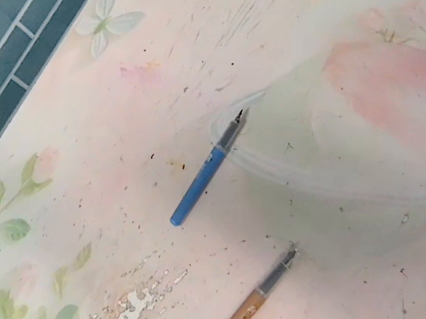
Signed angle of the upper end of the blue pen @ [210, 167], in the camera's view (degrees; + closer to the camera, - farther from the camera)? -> -6
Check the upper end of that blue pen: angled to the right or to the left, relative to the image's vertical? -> Right
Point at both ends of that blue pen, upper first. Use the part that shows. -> [246, 109] and [174, 225]
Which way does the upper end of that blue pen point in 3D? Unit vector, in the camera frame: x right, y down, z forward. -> (0.55, -0.82, 0.12)
